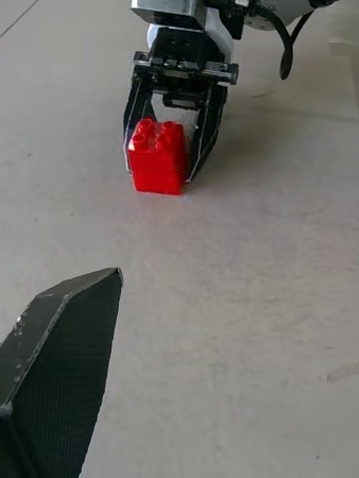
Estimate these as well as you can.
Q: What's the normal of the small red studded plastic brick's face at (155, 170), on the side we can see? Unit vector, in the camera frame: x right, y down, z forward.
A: [-0.22, 0.71, -0.67]
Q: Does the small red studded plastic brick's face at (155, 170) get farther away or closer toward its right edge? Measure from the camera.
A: Closer.
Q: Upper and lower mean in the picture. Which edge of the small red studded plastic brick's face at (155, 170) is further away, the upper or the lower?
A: Lower.
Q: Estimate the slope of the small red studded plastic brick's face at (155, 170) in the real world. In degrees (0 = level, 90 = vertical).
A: 88 degrees.
